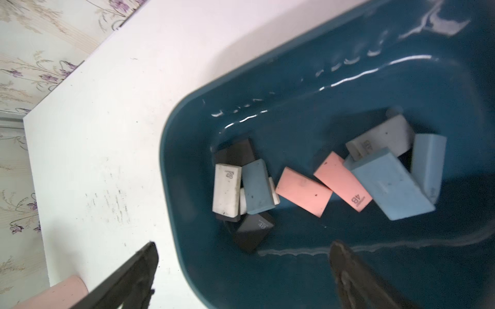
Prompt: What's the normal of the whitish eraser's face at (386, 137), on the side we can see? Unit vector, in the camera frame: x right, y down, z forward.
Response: (-0.05, -0.15, -0.99)

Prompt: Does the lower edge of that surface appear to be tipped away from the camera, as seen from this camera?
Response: no

